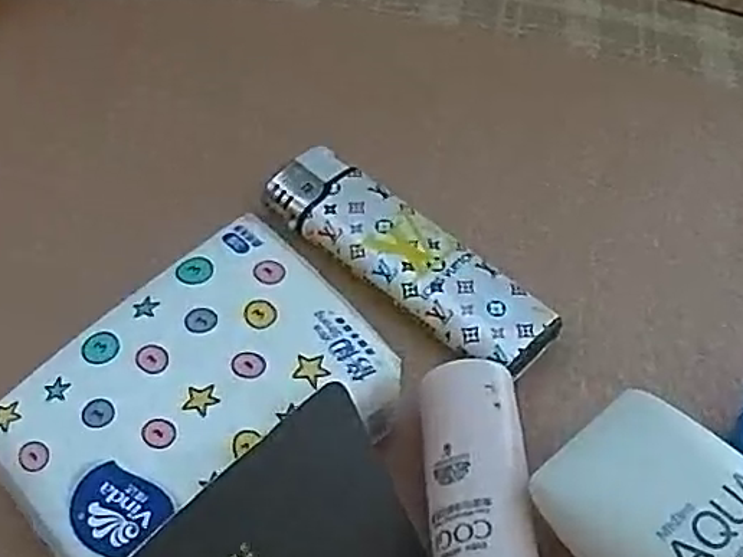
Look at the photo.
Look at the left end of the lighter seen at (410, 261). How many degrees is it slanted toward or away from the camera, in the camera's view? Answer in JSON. {"direction": "away", "degrees": 24}
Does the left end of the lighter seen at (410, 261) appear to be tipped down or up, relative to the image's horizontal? up
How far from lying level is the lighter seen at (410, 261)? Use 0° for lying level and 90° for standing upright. 0°
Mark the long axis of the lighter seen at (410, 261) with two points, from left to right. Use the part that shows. (281, 163) and (540, 360)
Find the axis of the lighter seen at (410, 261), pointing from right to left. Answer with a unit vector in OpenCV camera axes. [-0.72, -0.56, 0.41]
